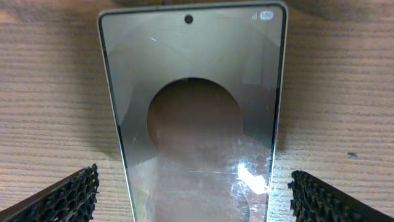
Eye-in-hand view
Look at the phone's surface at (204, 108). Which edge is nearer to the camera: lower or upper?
Upper.
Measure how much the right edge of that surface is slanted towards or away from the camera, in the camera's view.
Towards by 1°.
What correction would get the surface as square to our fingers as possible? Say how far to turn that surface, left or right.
Turn it right by 2°.
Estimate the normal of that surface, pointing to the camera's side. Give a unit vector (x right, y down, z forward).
[-0.05, 0.32, -0.95]
